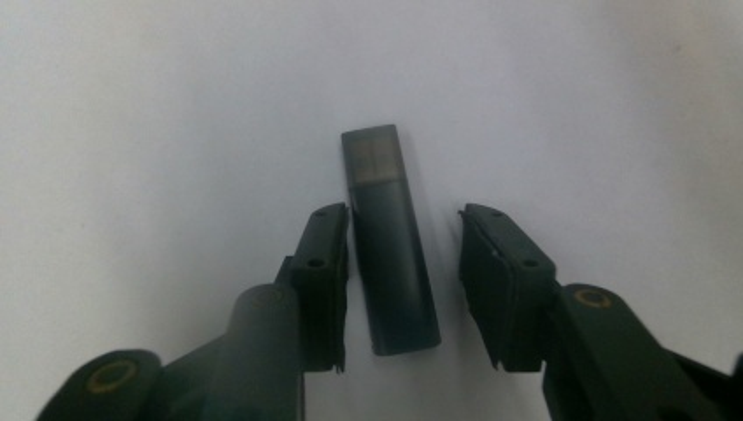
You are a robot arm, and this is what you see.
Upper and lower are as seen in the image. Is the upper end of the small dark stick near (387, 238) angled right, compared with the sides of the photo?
No
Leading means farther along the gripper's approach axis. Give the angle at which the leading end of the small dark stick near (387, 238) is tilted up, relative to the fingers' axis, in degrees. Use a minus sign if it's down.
68
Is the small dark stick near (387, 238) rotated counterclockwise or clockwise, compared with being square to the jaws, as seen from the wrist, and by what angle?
Counterclockwise by 12 degrees
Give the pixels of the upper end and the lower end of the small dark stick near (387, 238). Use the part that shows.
(367, 128) and (409, 352)
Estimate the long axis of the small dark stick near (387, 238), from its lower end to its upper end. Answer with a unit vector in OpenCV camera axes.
[-0.18, -0.98, 0.07]
